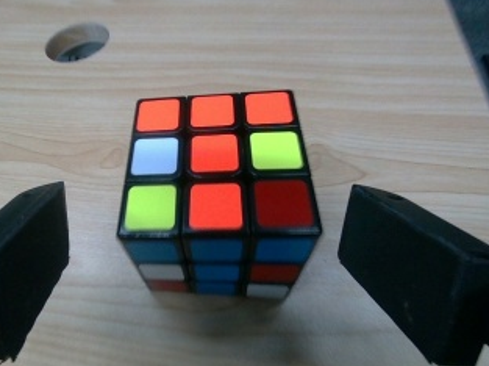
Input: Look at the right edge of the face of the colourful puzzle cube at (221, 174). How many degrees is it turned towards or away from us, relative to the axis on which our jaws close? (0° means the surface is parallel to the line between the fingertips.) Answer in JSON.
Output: {"direction": "towards", "degrees": 8}
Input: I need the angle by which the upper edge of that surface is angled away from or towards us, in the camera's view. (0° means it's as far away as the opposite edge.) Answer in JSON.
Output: {"direction": "away", "degrees": 36}
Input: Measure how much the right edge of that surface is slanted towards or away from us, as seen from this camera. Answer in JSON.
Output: {"direction": "none", "degrees": 0}
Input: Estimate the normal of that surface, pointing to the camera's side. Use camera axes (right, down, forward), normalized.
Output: (0.05, -0.56, -0.82)
